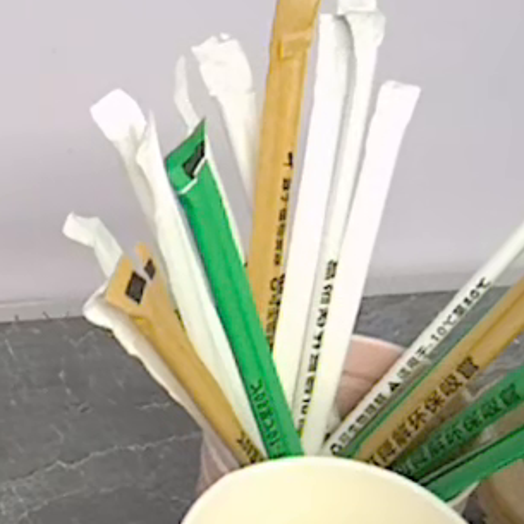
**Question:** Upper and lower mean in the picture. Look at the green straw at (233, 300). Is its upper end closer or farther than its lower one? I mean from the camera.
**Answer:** closer

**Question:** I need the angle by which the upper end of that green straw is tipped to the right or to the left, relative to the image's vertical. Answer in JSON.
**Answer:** {"direction": "left", "degrees": 18}

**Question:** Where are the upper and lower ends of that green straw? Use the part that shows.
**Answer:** (179, 133) and (285, 459)

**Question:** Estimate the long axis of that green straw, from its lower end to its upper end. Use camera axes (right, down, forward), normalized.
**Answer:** (-0.28, -0.77, -0.57)

